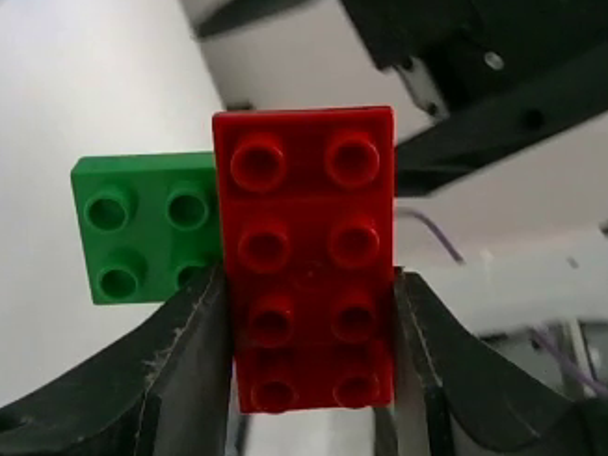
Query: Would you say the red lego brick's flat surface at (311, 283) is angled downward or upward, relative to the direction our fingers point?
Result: Up.
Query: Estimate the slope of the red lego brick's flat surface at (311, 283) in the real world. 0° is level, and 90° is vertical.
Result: 79 deg.
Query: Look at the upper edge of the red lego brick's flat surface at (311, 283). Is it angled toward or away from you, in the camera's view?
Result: Toward.
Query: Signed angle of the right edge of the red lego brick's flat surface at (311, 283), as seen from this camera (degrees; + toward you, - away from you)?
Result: -2
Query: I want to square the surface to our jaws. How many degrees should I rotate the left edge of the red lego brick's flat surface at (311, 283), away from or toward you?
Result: Turn it away from me by 4 deg.
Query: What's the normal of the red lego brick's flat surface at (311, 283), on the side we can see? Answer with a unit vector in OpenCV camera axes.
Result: (0.02, 0.37, -0.93)
